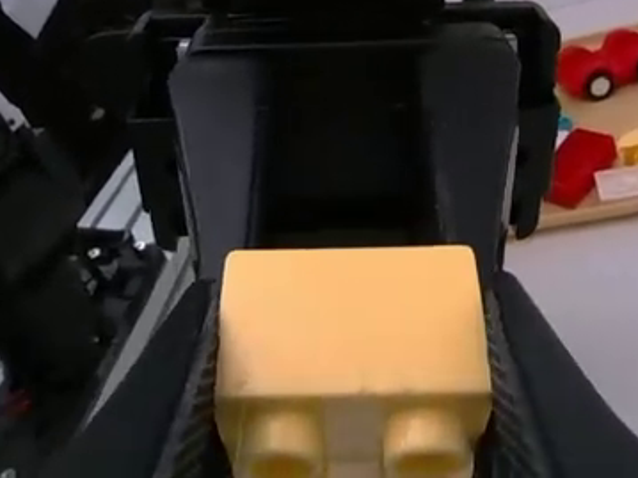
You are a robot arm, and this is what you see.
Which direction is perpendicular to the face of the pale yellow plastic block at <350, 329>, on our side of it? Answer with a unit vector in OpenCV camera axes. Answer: (-0.06, -0.50, -0.86)
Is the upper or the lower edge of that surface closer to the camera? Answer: Lower
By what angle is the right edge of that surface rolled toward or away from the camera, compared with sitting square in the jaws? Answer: Toward by 1 degree
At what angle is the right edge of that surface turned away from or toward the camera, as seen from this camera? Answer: Toward by 2 degrees
